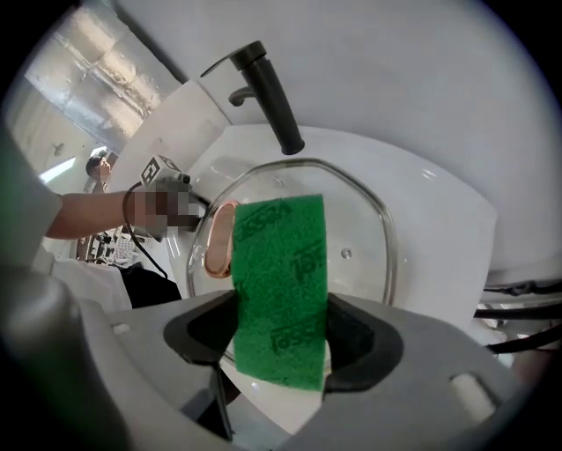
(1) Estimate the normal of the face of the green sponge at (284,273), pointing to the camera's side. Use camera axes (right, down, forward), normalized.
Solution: [-0.18, -0.21, -0.96]
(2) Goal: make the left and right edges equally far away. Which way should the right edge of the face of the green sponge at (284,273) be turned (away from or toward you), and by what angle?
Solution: Turn it away from me by 9°.
